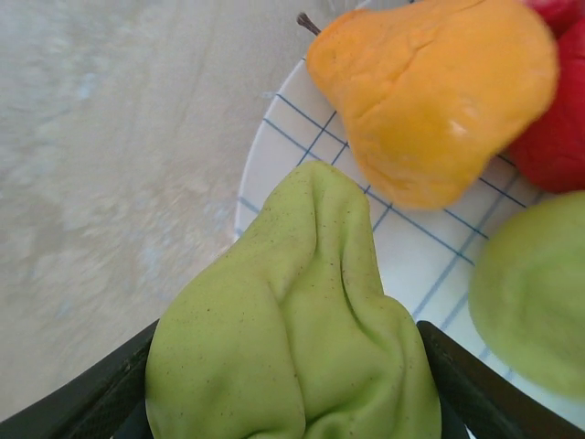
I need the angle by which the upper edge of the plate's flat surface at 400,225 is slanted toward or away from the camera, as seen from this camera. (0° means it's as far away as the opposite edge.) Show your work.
Normal (right, down, forward): x=-0.11, y=-0.02, z=-0.99
Result: 0 degrees
